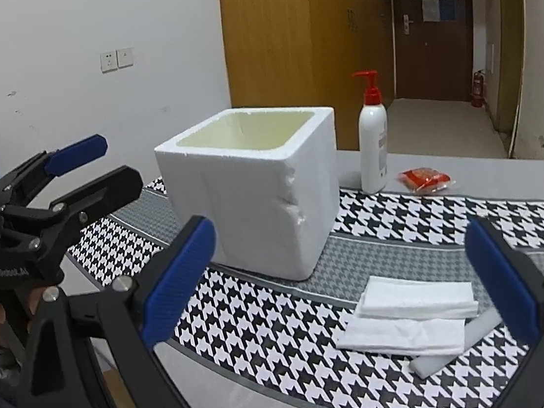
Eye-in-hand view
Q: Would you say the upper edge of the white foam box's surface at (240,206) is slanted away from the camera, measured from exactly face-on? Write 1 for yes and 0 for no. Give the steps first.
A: Normal (right, down, forward): (-0.39, 0.54, -0.75)
Result: 0
